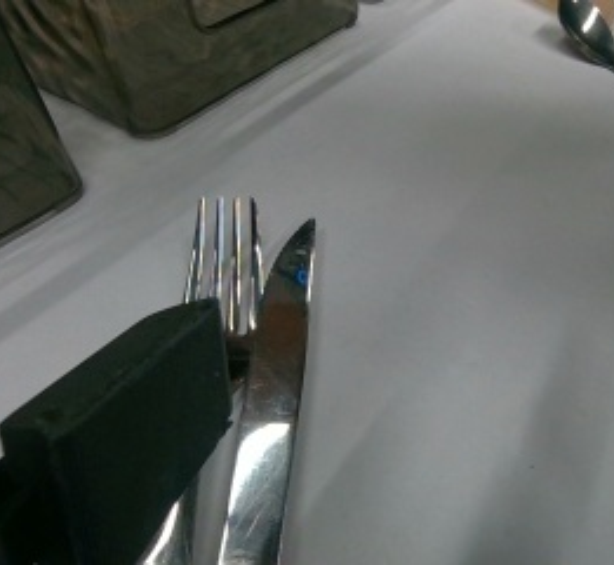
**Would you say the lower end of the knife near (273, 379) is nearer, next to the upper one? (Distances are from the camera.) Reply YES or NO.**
YES

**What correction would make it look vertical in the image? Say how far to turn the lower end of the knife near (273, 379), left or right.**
turn it 9° right

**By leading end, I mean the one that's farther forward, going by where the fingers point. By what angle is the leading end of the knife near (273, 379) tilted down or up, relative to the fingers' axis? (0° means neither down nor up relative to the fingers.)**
33° up

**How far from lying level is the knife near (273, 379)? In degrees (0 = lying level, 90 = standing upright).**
0°

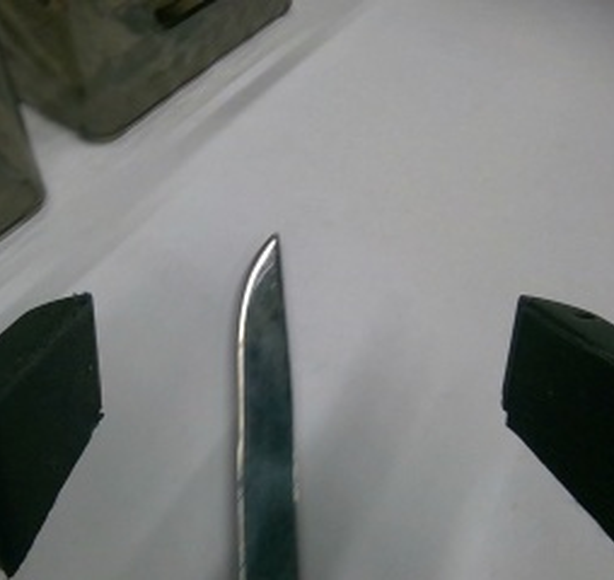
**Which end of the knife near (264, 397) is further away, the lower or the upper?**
upper

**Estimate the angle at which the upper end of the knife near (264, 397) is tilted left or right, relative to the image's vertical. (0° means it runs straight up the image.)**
1° left

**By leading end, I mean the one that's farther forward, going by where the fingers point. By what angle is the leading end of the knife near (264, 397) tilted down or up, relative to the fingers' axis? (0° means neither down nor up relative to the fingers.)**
38° up

